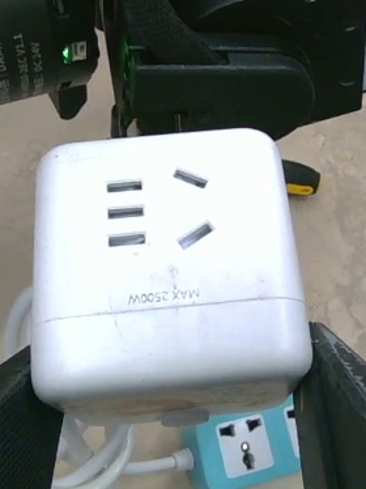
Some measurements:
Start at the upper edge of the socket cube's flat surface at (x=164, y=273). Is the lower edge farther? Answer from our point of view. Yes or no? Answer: no
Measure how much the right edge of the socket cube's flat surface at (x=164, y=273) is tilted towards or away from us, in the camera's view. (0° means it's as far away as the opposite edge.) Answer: towards us by 3°
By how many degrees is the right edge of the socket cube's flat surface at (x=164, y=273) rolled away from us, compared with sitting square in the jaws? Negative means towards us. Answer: 1
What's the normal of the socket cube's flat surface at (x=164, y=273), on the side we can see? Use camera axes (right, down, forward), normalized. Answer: x=-0.02, y=-0.38, z=-0.93
